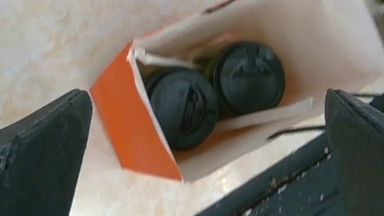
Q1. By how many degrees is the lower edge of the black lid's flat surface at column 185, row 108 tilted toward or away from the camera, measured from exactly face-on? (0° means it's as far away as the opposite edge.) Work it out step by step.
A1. Normal (right, down, forward): (0.39, 0.03, -0.92)
Result: 2° away from the camera

